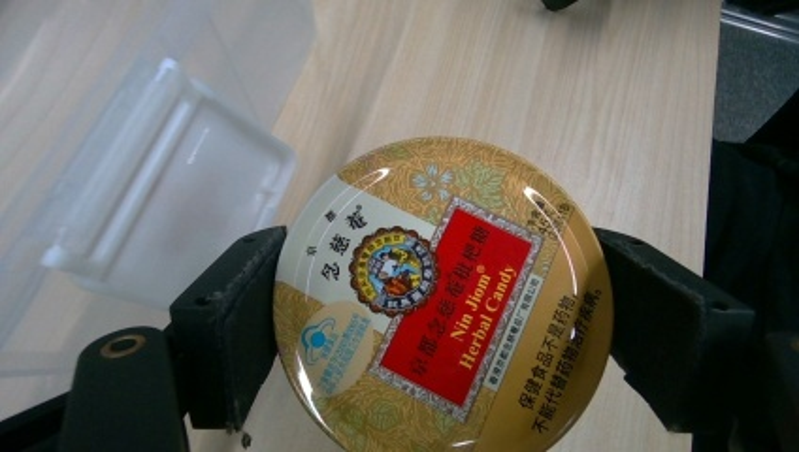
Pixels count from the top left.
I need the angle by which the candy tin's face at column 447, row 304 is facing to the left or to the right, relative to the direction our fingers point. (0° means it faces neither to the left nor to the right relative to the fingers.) 0°.
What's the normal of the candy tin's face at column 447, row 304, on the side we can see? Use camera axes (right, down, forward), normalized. (0.00, -0.15, -0.99)
